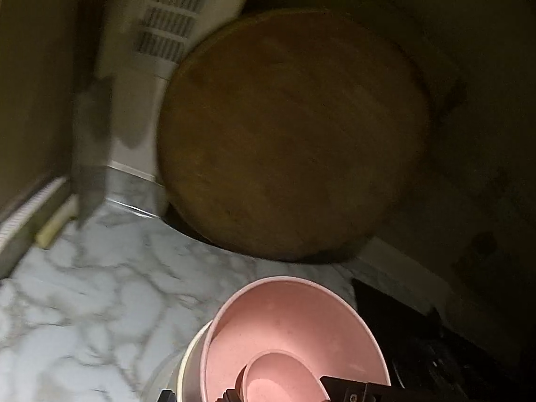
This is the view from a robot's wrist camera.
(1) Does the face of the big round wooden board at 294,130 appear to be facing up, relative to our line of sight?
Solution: nope
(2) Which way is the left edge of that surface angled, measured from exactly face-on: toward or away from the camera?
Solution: toward
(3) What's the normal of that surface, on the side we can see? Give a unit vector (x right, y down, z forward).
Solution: x=0.22, y=0.58, z=-0.79
